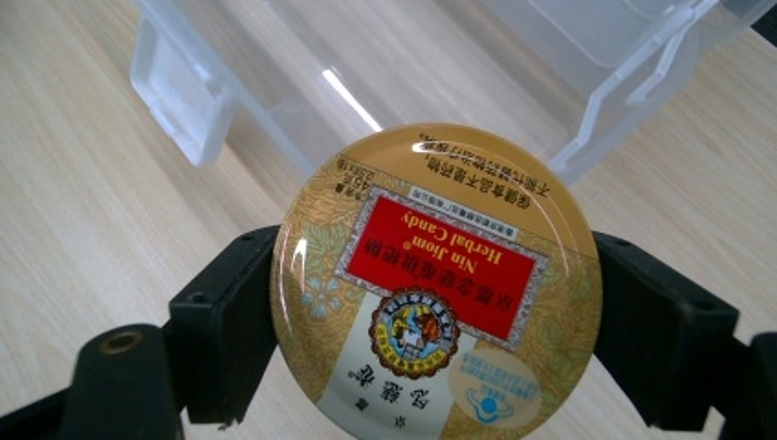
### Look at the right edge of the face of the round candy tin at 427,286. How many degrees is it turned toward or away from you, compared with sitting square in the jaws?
toward me by 1°

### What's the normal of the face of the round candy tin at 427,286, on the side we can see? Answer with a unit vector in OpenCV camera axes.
[-0.02, -0.10, -0.99]

